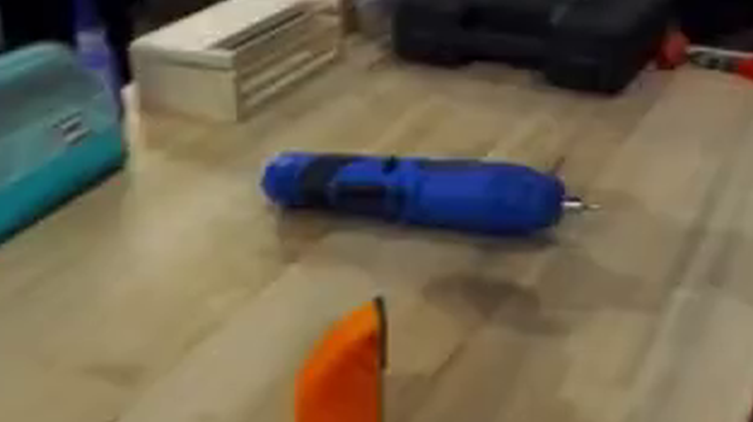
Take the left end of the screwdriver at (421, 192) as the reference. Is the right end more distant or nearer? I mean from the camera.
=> nearer
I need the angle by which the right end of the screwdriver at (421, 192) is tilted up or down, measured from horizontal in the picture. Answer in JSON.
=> {"direction": "down", "degrees": 5}
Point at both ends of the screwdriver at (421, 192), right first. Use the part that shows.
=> (585, 207) and (262, 177)
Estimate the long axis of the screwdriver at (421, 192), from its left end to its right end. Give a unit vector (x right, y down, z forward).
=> x=0.96, y=0.10, z=-0.27
